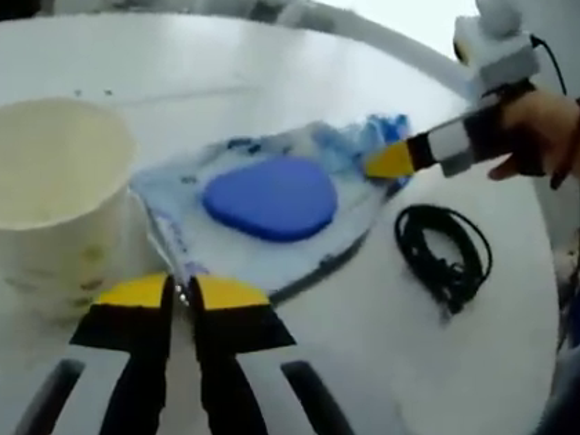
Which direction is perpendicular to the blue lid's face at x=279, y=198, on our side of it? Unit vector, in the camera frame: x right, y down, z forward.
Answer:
[0.32, -0.71, -0.63]
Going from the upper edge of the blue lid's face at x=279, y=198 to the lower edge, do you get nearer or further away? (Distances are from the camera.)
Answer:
nearer
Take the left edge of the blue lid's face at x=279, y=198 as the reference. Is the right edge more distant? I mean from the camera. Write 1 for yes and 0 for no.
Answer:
1
